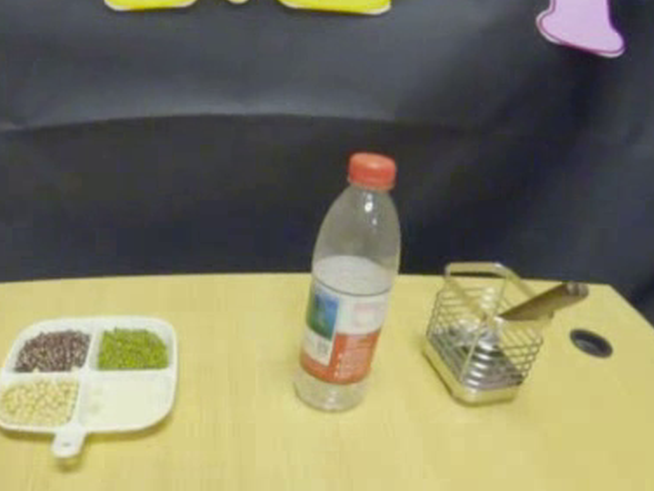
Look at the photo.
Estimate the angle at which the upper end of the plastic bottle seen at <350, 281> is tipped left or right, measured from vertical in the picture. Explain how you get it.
Ends: upper <374, 153>; lower <321, 409>
Result: right by 12 deg
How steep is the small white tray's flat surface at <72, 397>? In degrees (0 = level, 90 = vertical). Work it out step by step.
Normal (right, down, forward): (0.15, -0.90, -0.40)
Up: (0.11, -0.91, -0.40)
Result: 2 deg
